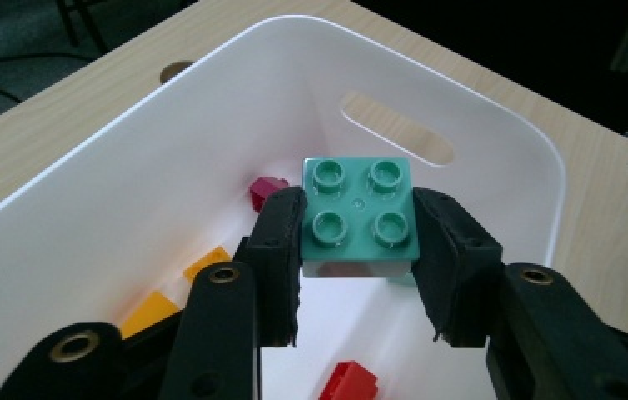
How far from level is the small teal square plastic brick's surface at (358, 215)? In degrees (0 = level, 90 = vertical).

13 degrees

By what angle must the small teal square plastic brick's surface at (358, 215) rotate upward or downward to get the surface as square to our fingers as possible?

turn it downward by 42 degrees

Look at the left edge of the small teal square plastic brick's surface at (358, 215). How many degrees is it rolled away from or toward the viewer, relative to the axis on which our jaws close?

away from the viewer by 5 degrees

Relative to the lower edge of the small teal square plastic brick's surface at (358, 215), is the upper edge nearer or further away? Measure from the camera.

further away

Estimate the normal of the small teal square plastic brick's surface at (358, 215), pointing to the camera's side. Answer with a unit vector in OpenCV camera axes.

[-0.11, -0.41, -0.91]

